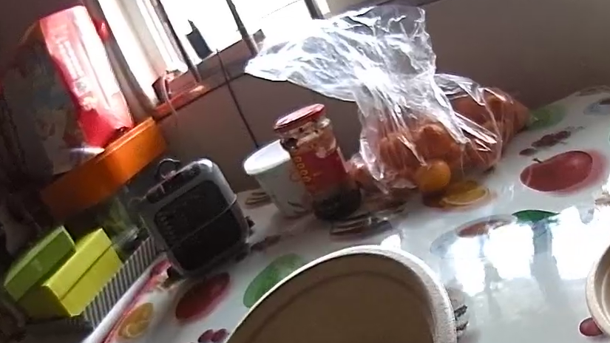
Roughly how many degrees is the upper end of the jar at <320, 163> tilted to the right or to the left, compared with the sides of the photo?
to the left by 24°
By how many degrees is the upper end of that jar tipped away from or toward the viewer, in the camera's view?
toward the viewer by 17°
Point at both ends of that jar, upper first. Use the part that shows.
<296, 109> and <345, 216>
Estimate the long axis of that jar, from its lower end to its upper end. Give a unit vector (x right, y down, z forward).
x=-0.41, y=-0.86, z=-0.29
